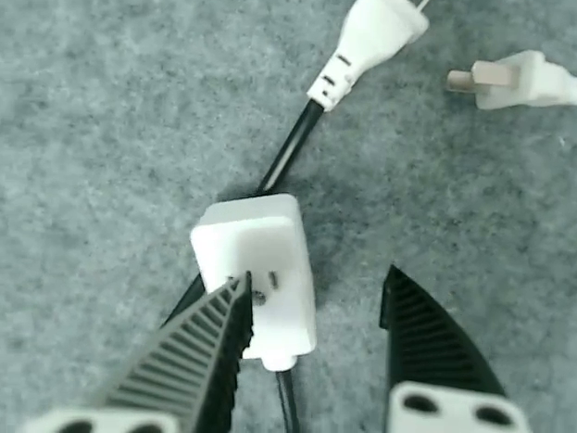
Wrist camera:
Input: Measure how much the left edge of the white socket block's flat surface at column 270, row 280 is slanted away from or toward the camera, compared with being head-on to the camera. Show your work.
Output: Normal (right, down, forward): x=-0.03, y=0.37, z=-0.93
Result: away by 4 degrees
